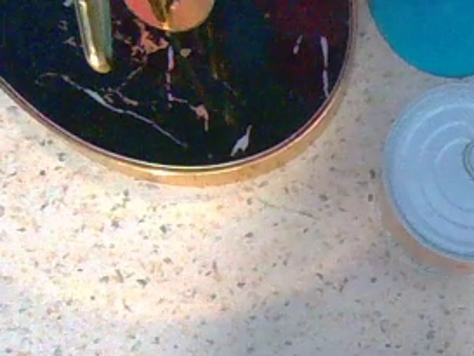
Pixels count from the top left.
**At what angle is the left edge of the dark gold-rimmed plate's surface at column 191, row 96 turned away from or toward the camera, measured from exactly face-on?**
Away by 8 degrees

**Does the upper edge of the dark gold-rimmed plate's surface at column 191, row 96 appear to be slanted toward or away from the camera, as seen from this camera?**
Away

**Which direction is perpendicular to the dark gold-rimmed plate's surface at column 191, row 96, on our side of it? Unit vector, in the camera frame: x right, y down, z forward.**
x=-0.09, y=-0.24, z=-0.97

